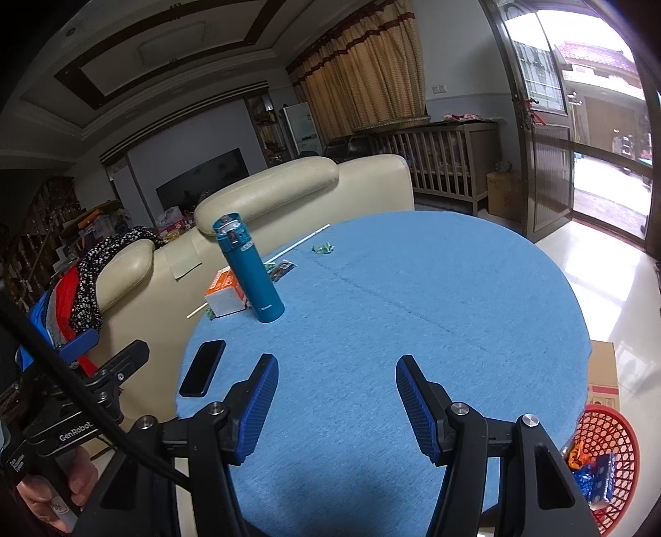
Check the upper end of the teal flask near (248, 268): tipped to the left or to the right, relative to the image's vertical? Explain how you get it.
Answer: Ends: upper (224, 215); lower (274, 320)
Result: to the left
